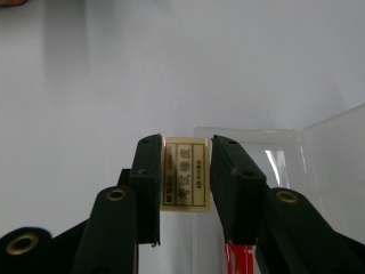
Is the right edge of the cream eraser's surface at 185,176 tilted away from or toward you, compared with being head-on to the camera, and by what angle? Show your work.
Normal (right, down, forward): [0.08, -0.15, -0.99]
Result: 5° away from me

